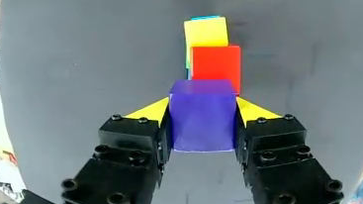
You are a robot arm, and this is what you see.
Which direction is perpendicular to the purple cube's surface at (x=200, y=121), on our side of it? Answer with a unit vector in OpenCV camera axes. [-0.12, 0.28, -0.95]
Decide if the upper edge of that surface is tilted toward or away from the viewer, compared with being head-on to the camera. Toward.
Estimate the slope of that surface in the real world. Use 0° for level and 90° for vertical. 3°.
